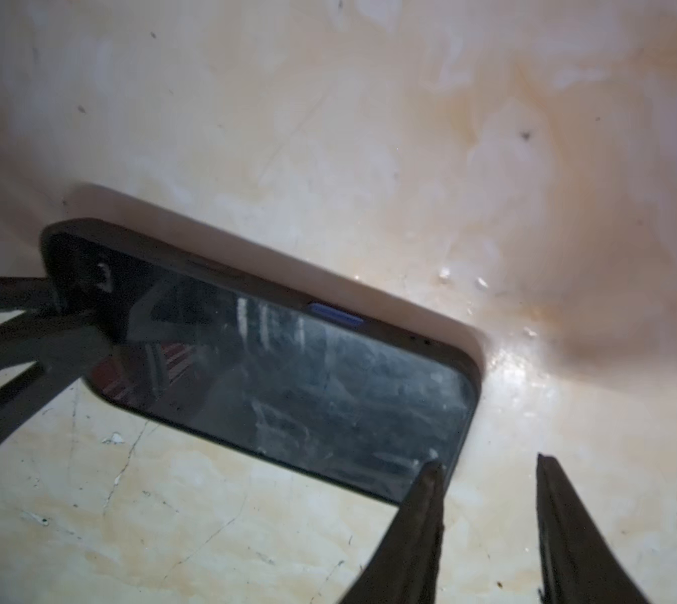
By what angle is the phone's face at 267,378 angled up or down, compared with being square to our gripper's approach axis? Up by 4°
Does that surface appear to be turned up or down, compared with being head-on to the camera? Down
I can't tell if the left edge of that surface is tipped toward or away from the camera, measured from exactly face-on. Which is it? Away from the camera
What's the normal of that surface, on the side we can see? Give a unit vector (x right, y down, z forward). [-0.48, 0.40, -0.78]
